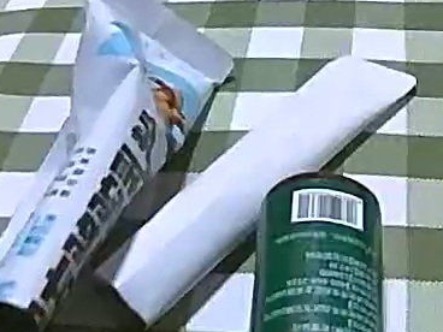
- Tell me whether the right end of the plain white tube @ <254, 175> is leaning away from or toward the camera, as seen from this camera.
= away from the camera
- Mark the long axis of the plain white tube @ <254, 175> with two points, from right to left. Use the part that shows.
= <389, 52> and <121, 300>
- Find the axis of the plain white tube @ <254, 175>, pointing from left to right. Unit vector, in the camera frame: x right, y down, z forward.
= (0.61, -0.53, 0.59)
